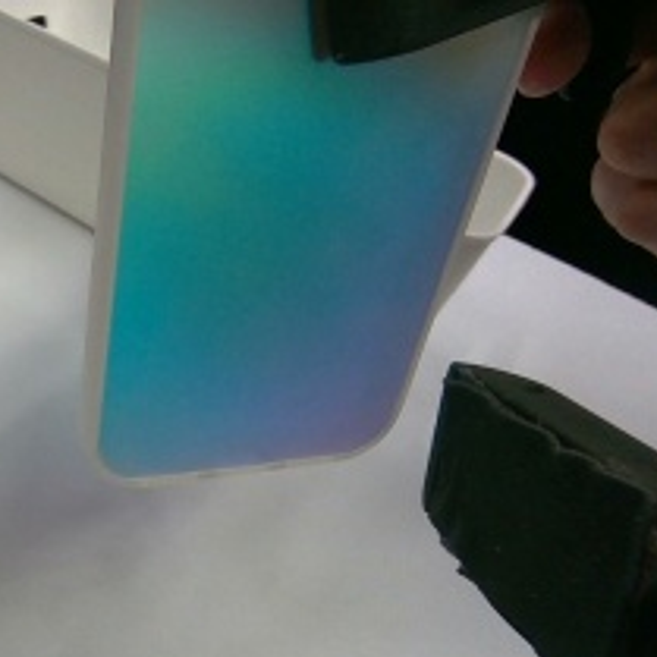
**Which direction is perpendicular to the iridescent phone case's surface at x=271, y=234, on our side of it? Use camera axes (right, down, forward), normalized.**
x=0.43, y=0.50, z=-0.75

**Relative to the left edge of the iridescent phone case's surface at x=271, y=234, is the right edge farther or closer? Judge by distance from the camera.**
farther

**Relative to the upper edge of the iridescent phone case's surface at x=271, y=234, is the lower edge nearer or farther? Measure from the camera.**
farther

